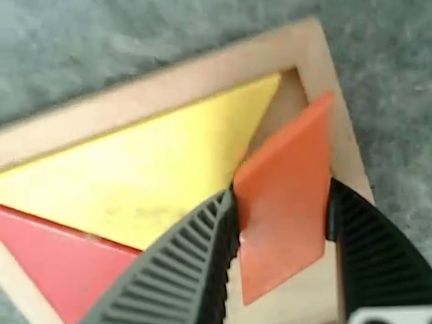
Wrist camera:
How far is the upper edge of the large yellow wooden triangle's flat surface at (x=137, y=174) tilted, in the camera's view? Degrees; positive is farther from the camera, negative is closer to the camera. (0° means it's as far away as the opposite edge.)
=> -26
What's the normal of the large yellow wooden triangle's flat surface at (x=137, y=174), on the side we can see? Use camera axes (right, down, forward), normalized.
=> (-0.07, 0.40, -0.91)
